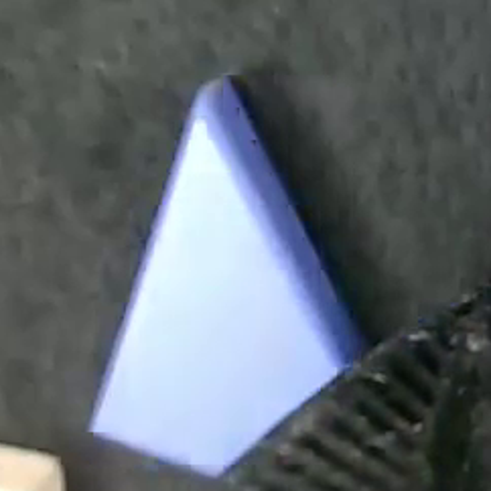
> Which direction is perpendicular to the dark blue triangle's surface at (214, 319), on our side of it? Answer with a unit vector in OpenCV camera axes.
[-0.36, 0.39, -0.85]
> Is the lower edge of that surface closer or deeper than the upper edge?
deeper
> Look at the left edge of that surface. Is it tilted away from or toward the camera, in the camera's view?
away from the camera
